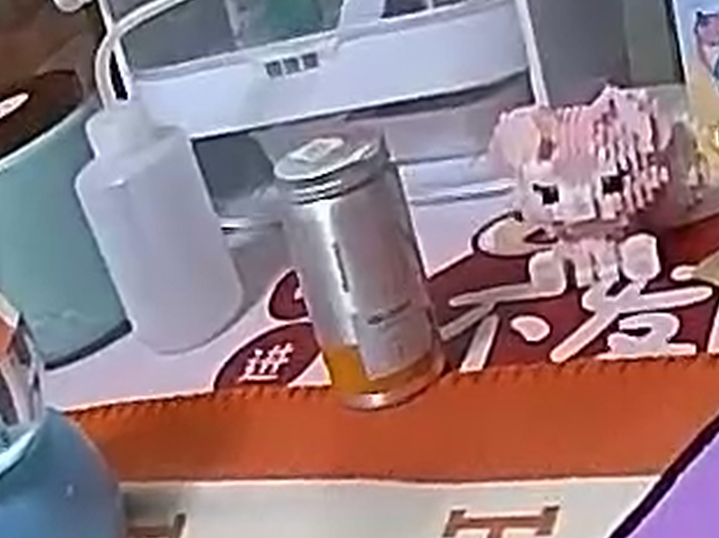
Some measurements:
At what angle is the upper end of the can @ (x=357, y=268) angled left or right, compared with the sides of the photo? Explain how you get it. Ends: upper (x=324, y=133); lower (x=393, y=403)
Result: left by 14°
